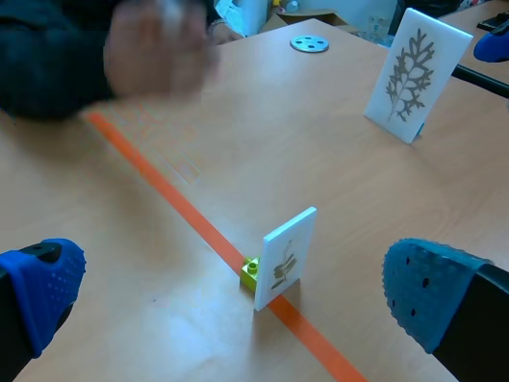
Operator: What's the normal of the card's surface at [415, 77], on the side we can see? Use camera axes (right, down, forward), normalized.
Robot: (-0.74, 0.18, -0.65)
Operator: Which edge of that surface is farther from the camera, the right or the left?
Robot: Left.
